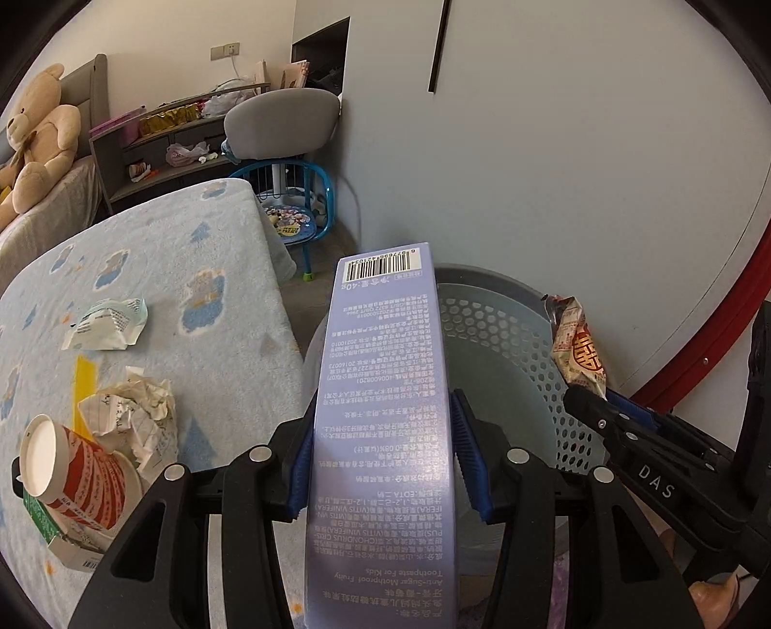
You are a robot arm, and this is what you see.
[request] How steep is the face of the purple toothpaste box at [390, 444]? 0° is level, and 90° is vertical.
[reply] 23 degrees
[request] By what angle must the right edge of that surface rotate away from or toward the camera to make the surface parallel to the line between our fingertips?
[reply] Turn it away from the camera by 17 degrees
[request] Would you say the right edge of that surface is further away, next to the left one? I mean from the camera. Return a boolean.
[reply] False
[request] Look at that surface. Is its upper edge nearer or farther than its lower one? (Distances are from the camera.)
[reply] Farther
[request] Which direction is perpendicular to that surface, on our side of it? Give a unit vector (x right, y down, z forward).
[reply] (-0.29, -0.60, -0.75)
